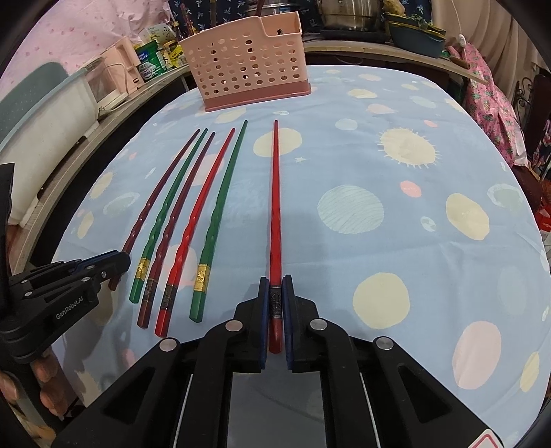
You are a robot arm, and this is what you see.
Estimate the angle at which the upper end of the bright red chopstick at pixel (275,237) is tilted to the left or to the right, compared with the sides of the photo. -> 0°
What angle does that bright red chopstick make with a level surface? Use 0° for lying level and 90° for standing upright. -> 1°
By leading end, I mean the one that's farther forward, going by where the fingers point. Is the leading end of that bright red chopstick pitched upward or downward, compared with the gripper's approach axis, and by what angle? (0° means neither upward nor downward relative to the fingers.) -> Up by 40°
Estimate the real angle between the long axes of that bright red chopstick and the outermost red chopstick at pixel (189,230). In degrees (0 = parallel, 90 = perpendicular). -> 7°
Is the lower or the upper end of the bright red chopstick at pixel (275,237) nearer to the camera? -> Lower
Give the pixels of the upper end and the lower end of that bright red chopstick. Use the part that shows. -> (276,120) and (275,353)
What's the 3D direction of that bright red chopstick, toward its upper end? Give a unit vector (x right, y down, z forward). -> x=0.00, y=-0.80, z=0.60
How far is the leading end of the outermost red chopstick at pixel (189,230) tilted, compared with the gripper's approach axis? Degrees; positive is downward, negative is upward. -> -43
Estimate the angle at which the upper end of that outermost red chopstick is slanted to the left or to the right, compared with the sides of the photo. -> Right by 19°
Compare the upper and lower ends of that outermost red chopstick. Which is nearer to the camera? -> Lower
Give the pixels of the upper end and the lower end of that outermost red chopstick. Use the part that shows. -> (234,128) and (160,337)
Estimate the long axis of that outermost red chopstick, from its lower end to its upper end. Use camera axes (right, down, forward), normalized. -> x=0.11, y=-0.83, z=0.55
